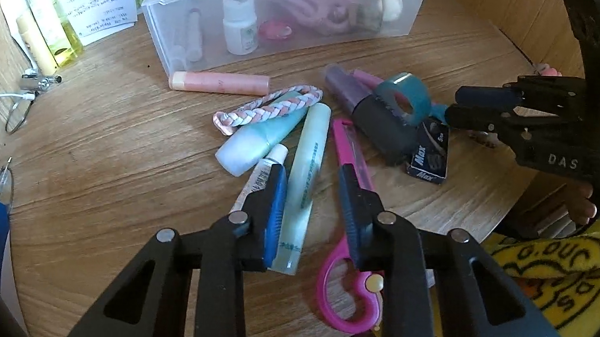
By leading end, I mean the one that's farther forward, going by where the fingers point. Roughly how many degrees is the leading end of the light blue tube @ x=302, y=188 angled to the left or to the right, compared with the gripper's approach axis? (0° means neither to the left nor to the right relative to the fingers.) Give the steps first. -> Ends: upper x=320, y=102; lower x=283, y=273
Axis, lower to upper (right, down, forward): (0.20, -0.88, 0.42)
Fingers: (0.04, -0.48, 0.88)
Result: Right by 12 degrees
